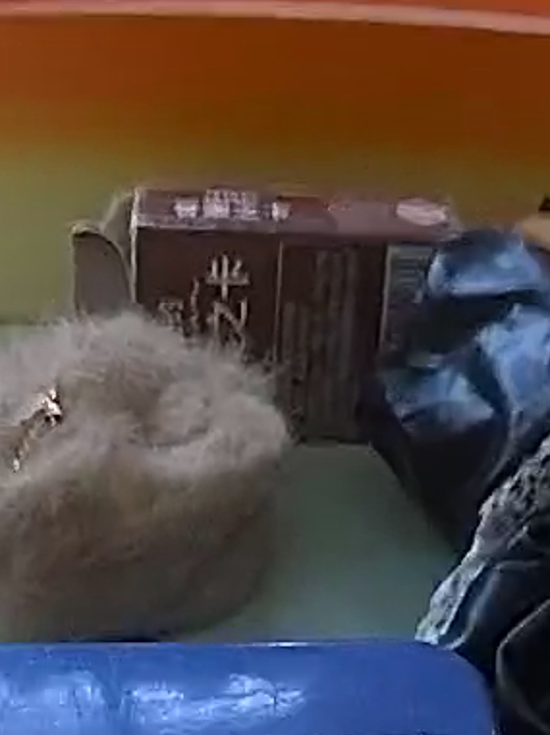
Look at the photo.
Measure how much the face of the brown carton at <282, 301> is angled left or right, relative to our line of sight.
1° left
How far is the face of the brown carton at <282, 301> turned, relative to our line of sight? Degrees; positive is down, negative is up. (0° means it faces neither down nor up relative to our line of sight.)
12
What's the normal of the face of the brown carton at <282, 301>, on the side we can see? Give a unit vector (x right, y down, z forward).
(-0.02, 0.26, -0.96)
